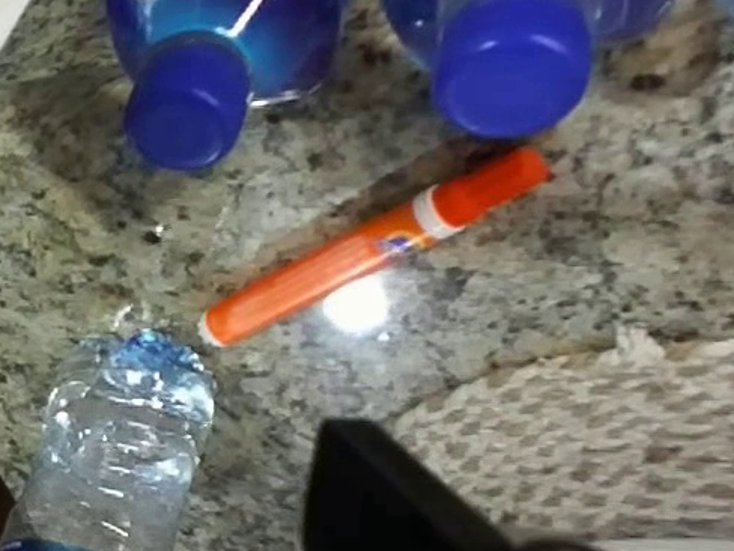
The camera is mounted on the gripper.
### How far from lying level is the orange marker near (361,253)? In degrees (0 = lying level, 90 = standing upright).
0°

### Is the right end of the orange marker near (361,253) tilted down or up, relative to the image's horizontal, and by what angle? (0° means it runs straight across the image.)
up by 27°

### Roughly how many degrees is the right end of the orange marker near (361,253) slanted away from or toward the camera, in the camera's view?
toward the camera by 32°

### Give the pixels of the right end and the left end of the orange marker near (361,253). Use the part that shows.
(543,158) and (201,336)

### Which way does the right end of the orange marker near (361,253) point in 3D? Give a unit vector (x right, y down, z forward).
(0.75, -0.41, -0.53)

